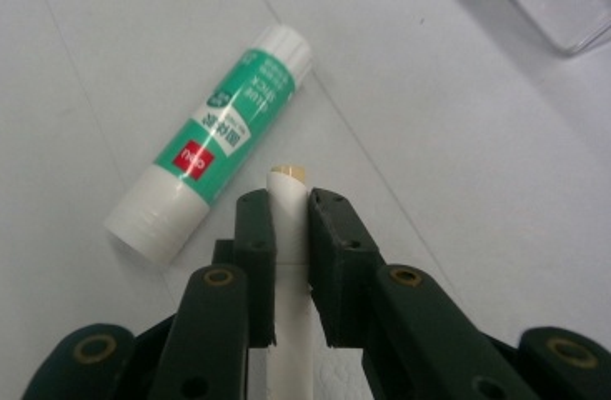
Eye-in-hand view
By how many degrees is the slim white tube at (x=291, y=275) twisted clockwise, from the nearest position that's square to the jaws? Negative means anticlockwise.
-2

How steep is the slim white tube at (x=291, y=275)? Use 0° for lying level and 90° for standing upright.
5°

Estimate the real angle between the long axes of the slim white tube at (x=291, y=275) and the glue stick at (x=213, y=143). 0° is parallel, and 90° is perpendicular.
34°

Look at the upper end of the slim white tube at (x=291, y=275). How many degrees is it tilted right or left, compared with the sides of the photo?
left by 3°

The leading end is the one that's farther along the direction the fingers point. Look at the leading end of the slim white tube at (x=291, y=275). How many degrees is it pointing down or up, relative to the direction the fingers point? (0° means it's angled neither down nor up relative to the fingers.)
up by 60°

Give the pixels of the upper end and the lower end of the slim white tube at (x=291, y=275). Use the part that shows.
(x=286, y=165) and (x=297, y=399)

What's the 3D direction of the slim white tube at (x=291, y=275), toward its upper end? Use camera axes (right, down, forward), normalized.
x=-0.05, y=-0.98, z=0.20

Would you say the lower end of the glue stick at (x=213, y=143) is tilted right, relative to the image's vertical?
no

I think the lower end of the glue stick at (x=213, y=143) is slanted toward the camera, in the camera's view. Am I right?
yes

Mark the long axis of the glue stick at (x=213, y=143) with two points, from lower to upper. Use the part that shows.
(x=134, y=252) and (x=296, y=31)

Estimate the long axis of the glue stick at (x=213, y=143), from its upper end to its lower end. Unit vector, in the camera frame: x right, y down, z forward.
x=-0.50, y=0.81, z=-0.32

